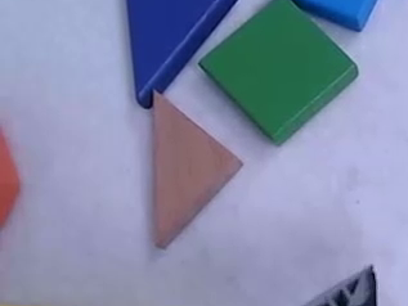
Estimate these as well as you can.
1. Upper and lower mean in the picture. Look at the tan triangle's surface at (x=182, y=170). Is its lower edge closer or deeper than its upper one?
closer
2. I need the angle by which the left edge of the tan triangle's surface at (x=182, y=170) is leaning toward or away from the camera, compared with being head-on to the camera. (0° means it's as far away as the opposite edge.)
23 deg away from the camera
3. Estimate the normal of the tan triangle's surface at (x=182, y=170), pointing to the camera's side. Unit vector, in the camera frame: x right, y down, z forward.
(-0.35, -0.28, -0.89)
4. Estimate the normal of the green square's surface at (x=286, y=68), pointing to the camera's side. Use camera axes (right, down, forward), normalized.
(-0.35, -0.29, -0.89)
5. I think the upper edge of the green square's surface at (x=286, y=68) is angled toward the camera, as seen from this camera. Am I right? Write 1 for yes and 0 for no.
0
